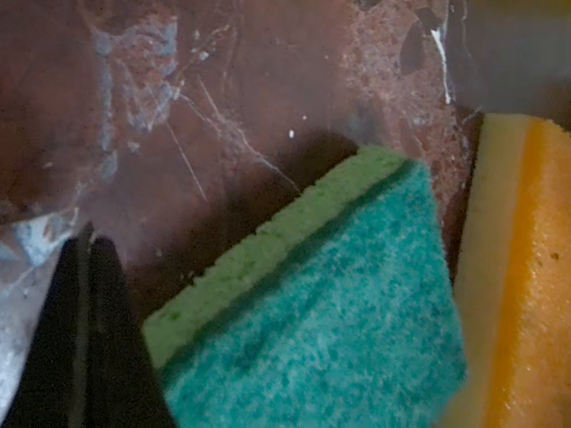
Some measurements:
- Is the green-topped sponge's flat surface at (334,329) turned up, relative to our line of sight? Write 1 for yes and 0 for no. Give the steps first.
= Normal (right, down, forward): x=0.73, y=0.30, z=-0.61
Result: 0
